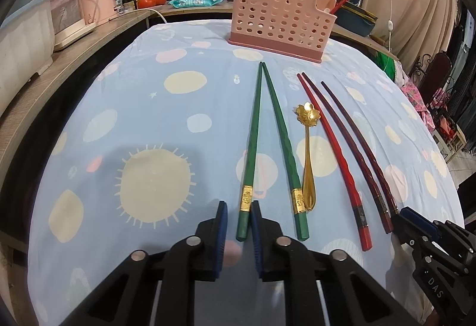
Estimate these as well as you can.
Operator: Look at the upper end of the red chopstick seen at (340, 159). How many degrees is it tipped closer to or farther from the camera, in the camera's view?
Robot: 33 degrees farther
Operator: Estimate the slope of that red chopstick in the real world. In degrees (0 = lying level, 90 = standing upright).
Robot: 0 degrees
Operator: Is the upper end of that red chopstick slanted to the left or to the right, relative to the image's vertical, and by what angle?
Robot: 22 degrees left
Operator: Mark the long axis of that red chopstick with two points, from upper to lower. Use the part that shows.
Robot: (297, 73) and (367, 250)
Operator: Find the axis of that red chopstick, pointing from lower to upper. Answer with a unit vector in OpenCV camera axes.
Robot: [-0.07, -0.84, 0.53]
